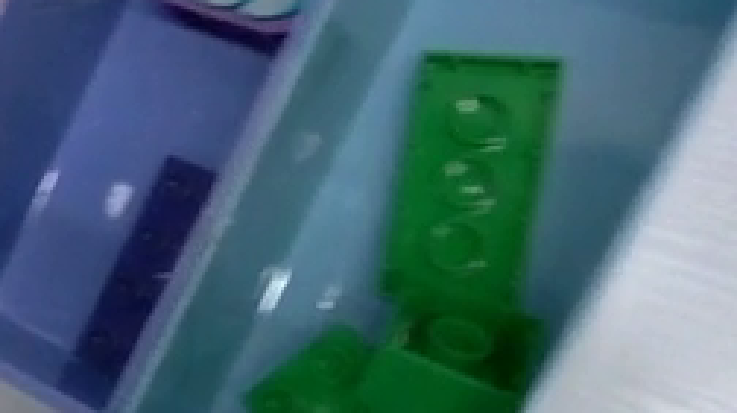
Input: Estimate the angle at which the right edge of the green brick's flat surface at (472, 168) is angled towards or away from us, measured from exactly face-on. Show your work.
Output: Normal (right, down, forward): [-0.15, -0.20, -0.97]
Result: towards by 5 degrees
